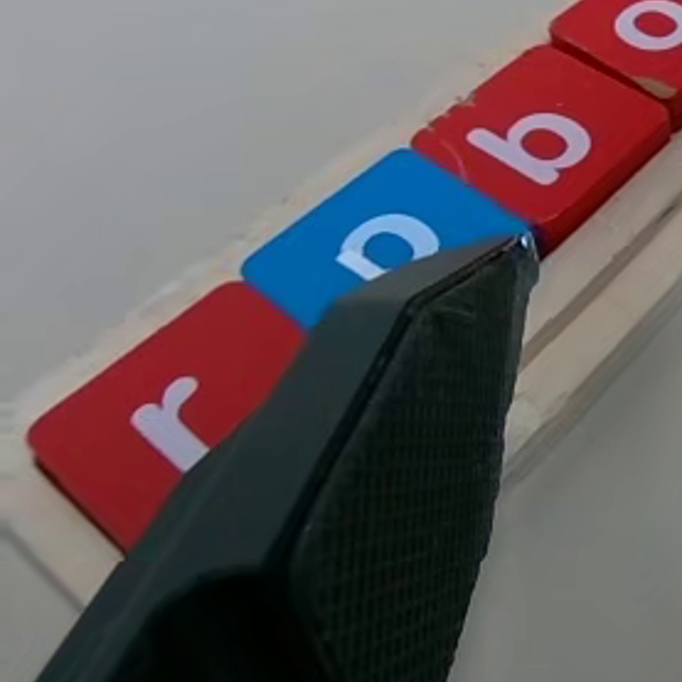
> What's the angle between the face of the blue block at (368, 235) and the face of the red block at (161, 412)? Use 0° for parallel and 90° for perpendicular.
2 degrees
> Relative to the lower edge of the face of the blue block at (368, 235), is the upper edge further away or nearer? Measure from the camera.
Further away
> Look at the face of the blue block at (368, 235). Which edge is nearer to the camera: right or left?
Right
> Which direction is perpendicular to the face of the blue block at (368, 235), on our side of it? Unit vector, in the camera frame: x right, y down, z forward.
[-0.31, -0.57, -0.76]
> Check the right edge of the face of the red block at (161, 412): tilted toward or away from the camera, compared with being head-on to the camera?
Toward
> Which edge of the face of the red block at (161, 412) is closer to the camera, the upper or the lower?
Lower
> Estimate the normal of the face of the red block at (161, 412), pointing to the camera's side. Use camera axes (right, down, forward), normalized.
[-0.33, -0.56, -0.76]
